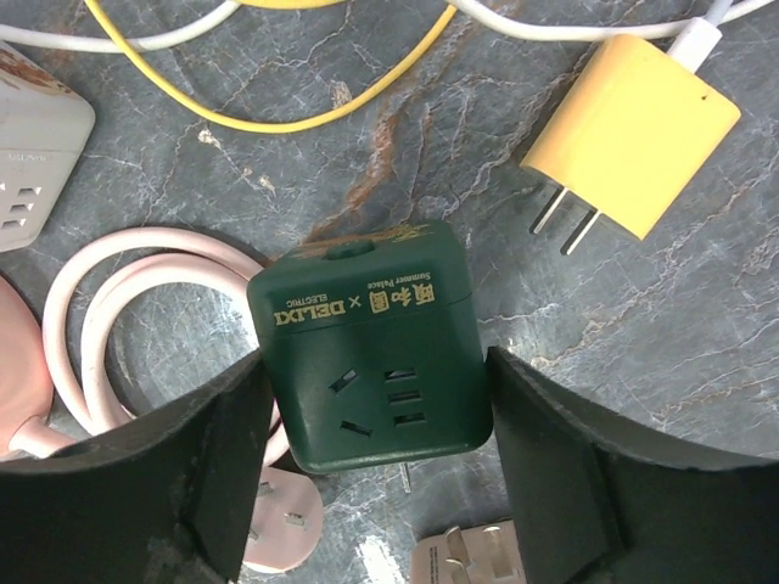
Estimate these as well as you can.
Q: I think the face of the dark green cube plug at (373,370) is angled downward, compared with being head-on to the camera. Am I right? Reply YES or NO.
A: YES
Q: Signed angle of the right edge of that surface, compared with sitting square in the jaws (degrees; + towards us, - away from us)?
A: 3
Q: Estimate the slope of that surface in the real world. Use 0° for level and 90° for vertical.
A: 2°
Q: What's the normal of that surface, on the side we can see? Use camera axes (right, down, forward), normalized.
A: (-0.05, 0.21, -0.98)
